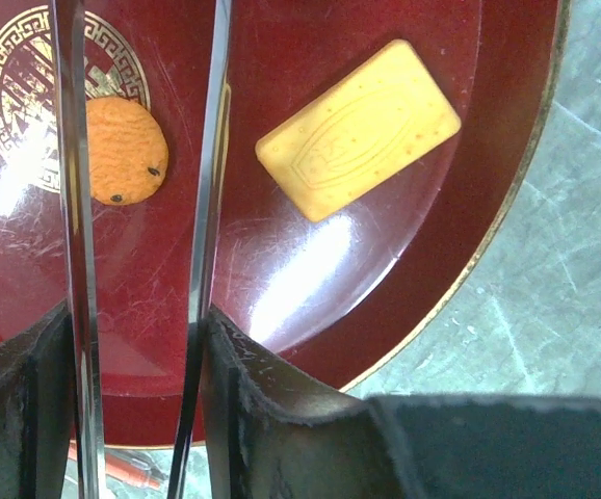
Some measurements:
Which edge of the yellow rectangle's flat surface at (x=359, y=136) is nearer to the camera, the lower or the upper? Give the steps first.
Normal (right, down, forward): x=0.05, y=0.39, z=-0.92
Result: upper

